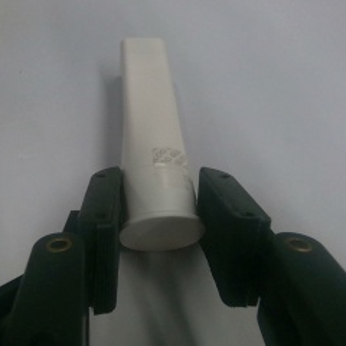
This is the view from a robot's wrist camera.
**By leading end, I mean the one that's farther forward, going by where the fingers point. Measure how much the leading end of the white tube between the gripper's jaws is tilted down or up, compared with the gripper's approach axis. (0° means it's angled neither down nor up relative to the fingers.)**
37° up

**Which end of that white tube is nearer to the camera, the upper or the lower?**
The lower end

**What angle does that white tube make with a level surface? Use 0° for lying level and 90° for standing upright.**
3°

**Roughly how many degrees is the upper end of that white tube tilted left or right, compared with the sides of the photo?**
6° left

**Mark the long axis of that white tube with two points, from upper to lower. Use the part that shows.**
141,37 and 164,250

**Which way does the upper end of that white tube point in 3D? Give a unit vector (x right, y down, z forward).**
(-0.12, -0.82, 0.56)

